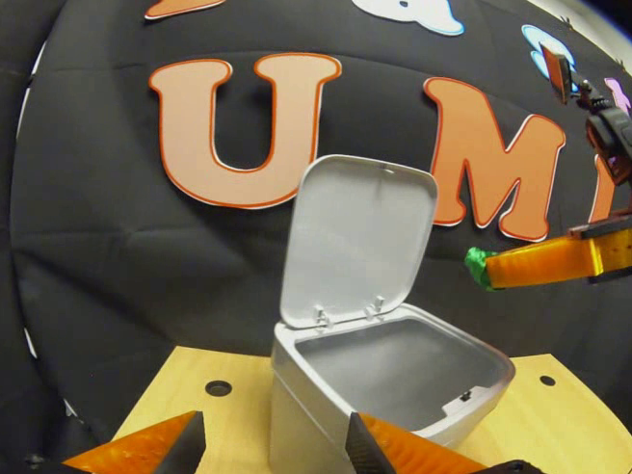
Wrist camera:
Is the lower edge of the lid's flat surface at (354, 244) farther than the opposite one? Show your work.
Normal (right, down, forward): x=0.53, y=0.30, z=-0.79
Result: Yes.
